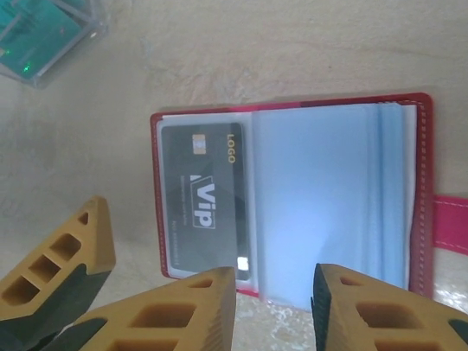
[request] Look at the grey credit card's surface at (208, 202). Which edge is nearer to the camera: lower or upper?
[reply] Upper.
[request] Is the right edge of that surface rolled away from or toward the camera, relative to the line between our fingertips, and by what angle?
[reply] 29 degrees toward.
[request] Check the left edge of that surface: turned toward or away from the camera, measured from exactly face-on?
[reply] Away.
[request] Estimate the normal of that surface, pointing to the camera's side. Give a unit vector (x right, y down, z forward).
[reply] (-0.59, 0.13, -0.79)
